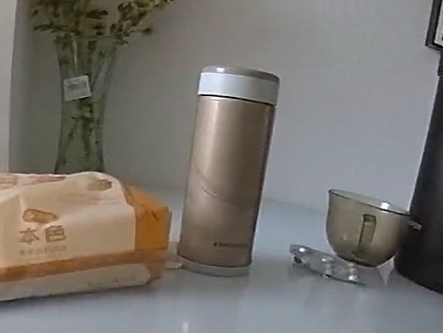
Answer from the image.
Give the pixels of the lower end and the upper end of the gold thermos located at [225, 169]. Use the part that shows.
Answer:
[215, 274] and [235, 67]
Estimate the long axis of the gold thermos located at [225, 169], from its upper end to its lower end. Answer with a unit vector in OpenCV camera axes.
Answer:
[-0.09, 0.99, 0.07]
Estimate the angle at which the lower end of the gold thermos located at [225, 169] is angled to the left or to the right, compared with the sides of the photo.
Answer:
to the left by 5 degrees
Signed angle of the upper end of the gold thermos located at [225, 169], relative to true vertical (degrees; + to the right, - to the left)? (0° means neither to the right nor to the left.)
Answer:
-3
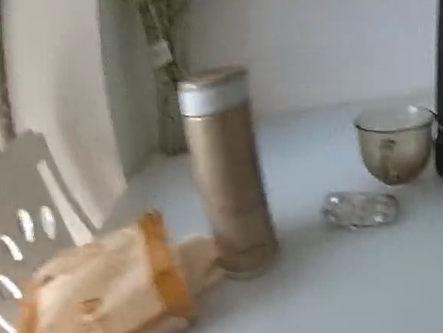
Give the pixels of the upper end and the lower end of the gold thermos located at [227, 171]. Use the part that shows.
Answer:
[209, 70] and [254, 271]
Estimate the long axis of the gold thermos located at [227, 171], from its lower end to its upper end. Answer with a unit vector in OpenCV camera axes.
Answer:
[-0.26, -0.92, -0.29]
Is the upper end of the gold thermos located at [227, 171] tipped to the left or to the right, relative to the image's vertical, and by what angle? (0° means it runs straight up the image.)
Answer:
to the left by 13 degrees
